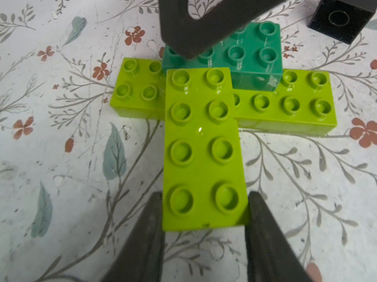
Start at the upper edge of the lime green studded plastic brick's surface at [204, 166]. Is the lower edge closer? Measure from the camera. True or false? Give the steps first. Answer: Normal (right, down, forward): [-0.08, -0.29, -0.95]
Result: true
